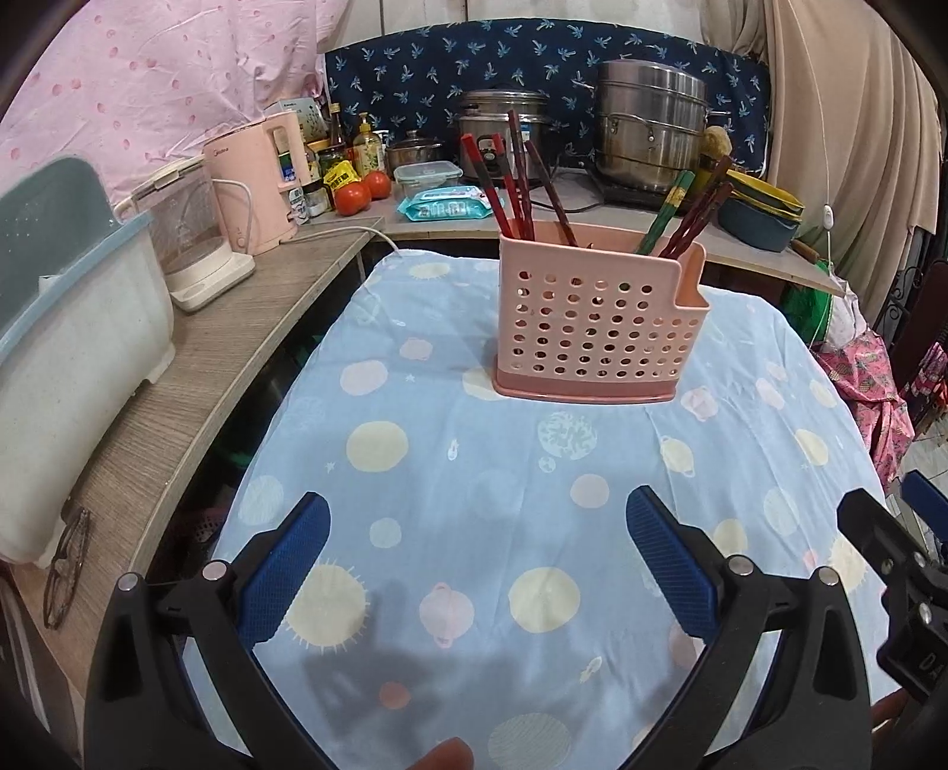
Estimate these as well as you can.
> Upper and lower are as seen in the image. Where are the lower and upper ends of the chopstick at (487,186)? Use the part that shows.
(509,239) and (464,133)
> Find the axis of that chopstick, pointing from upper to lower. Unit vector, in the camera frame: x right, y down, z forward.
(0.36, 0.52, 0.78)
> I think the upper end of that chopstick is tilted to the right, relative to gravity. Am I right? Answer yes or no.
No
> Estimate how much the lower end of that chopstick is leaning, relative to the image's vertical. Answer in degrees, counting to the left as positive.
-23
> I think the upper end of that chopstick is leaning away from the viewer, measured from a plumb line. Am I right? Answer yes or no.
No
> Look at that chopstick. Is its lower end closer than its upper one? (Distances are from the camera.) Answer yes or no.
No
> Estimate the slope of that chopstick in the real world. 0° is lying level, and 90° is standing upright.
68°
